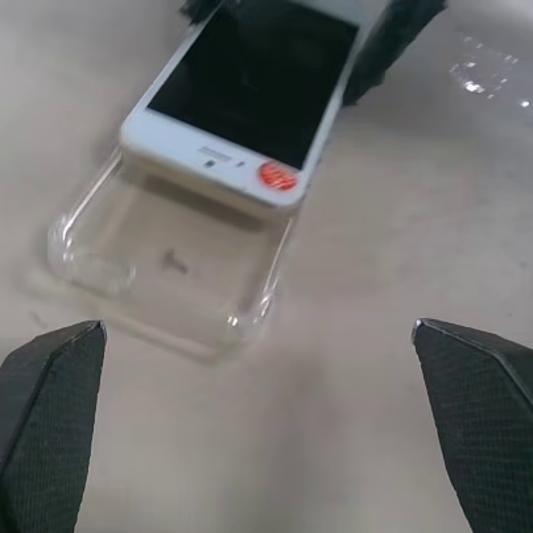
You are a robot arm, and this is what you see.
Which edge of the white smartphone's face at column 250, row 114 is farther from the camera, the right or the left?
The right edge
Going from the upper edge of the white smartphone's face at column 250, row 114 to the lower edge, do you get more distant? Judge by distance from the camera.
No
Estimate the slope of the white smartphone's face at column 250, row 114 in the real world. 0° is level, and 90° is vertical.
3 deg
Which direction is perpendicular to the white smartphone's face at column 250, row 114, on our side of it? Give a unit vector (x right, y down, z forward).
(0.25, -0.58, -0.78)
